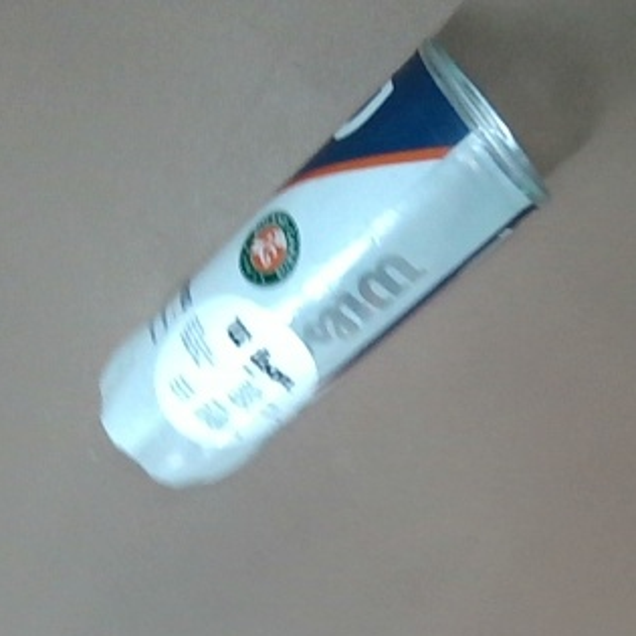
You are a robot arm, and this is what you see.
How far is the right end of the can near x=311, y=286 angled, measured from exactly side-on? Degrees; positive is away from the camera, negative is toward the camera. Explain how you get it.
Ends: right x=494, y=108; left x=134, y=461
Axis, left to right (right, down, forward): [0.68, -0.64, -0.36]
Result: -22

